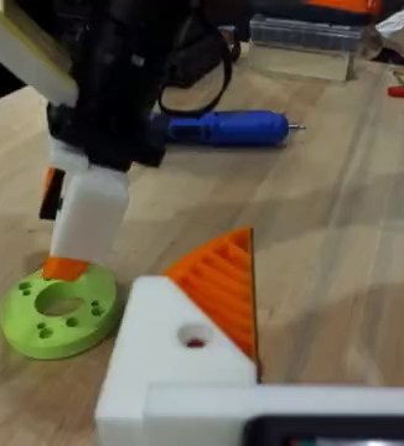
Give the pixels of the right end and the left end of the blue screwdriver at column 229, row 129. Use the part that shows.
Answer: column 304, row 128 and column 153, row 131
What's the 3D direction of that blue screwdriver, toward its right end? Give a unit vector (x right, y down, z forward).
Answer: (1.00, -0.03, -0.09)
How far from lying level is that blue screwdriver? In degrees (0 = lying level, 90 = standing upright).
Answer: 3°
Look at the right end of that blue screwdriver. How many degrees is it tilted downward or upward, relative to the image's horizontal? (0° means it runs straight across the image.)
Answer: Up by 1°
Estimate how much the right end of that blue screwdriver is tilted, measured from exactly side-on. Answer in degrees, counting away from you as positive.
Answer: -2
